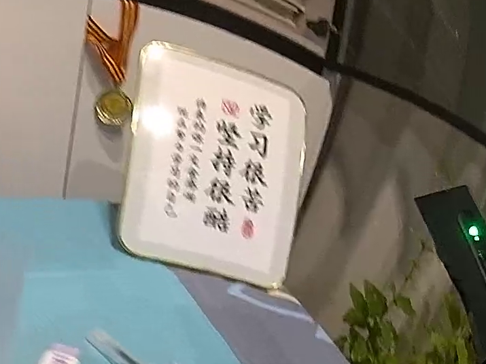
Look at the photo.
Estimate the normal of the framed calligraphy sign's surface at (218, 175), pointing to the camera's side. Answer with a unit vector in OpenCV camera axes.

x=0.41, y=-0.13, z=-0.90

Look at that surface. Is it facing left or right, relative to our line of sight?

Right

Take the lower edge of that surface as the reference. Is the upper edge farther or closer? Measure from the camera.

Farther

